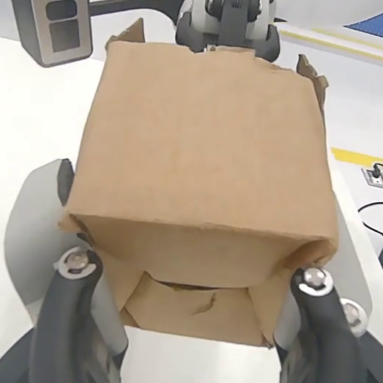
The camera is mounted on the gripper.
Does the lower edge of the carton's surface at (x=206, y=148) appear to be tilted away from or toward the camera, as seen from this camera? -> Toward
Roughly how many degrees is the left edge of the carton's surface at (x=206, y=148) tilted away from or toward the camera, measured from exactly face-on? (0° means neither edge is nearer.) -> 4 degrees toward
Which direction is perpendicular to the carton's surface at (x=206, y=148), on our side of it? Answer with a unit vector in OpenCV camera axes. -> [0.01, -0.46, -0.89]
